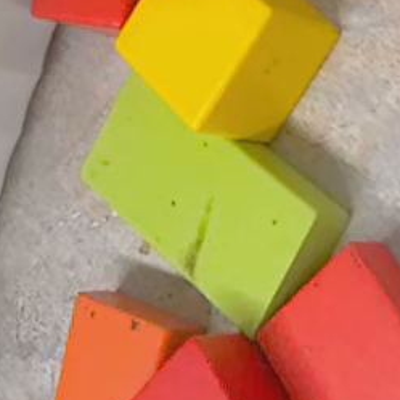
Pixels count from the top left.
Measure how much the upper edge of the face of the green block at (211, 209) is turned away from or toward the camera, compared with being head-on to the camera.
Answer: Away by 1 degree.
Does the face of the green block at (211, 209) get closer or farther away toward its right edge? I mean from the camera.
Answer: Closer.
